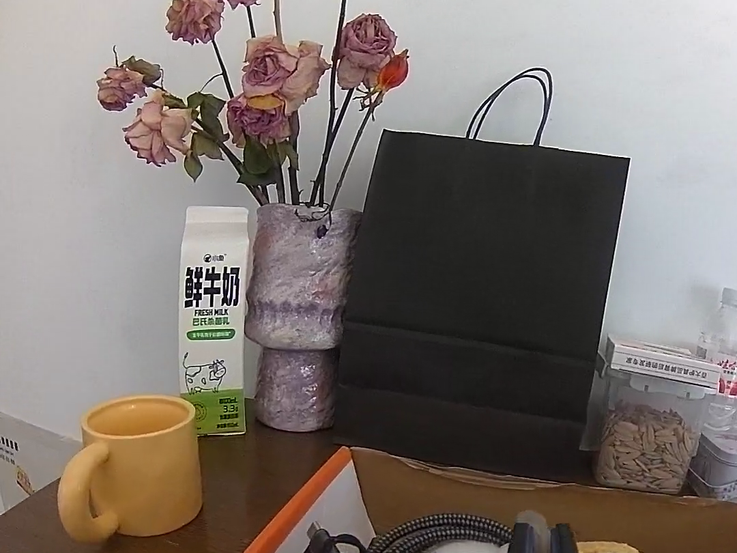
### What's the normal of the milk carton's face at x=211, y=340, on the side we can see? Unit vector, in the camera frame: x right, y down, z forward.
x=0.33, y=0.07, z=-0.94

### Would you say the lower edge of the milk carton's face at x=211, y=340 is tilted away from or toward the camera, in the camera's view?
Away

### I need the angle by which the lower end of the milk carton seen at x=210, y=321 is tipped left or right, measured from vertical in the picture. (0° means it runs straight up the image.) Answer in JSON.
{"direction": "none", "degrees": 0}

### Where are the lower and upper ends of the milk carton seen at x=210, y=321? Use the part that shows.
x=216, y=435 and x=215, y=206

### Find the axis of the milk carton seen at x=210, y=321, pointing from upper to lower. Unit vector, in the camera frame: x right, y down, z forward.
x=-0.05, y=1.00, z=0.04

